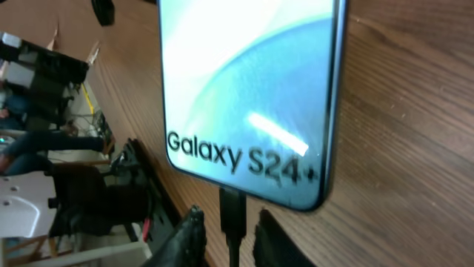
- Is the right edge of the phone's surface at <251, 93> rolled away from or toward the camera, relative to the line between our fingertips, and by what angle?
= 34° toward the camera
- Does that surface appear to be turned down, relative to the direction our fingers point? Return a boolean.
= False
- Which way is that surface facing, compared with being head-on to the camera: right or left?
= Left
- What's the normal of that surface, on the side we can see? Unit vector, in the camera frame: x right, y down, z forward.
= x=-0.56, y=0.13, z=-0.82
